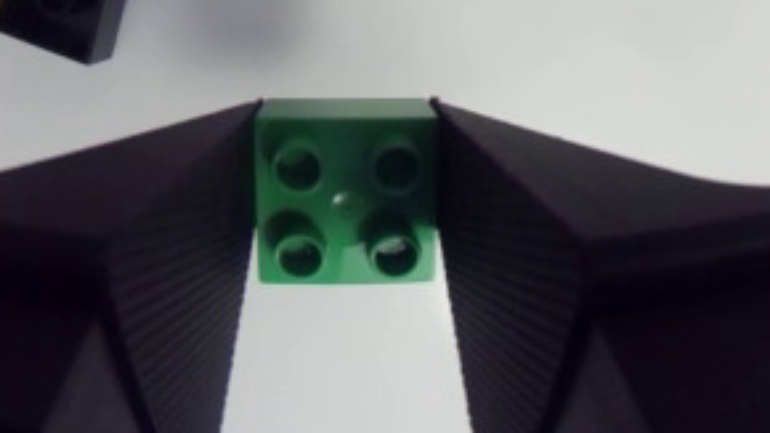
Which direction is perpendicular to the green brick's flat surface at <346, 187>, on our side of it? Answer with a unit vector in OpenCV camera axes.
[0.05, 0.39, -0.92]
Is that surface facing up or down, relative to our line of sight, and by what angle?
Down by 20 deg
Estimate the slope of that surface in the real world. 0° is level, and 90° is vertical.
4 deg
